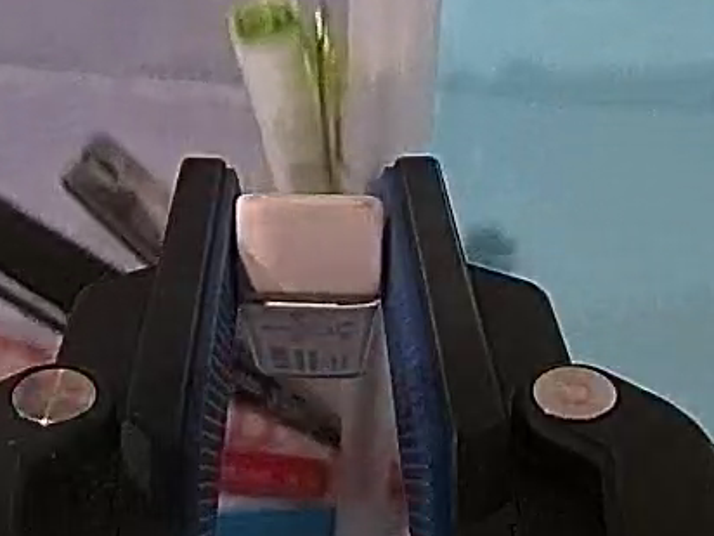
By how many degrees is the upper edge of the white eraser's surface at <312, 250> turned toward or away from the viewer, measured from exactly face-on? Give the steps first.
Normal (right, down, forward): [0.13, -0.01, -0.99]
Result: away by 1 deg
